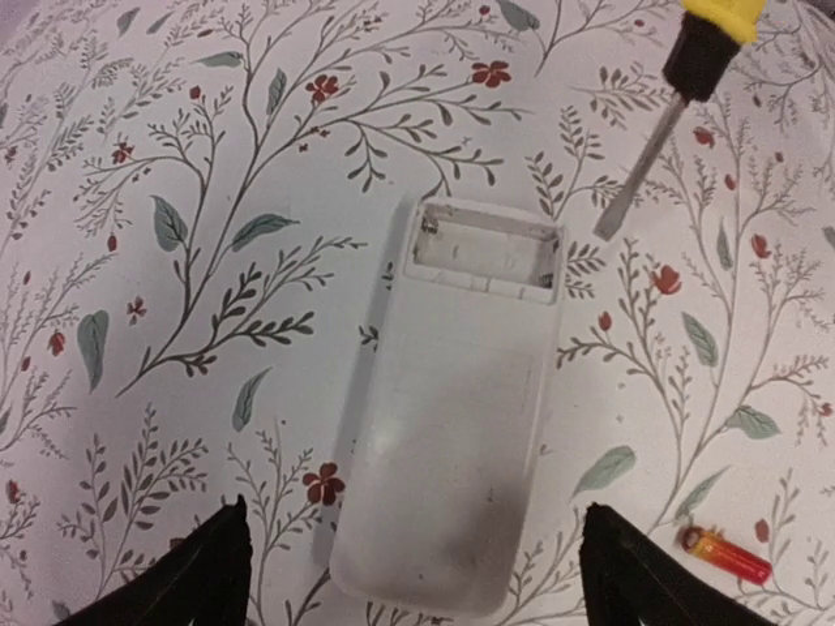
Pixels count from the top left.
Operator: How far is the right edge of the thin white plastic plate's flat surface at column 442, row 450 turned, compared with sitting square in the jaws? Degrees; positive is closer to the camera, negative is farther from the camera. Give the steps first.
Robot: Normal (right, down, forward): (-0.06, -0.26, -0.96)
Line between the fingertips: (1.00, 0.00, 0.00)
Result: 3
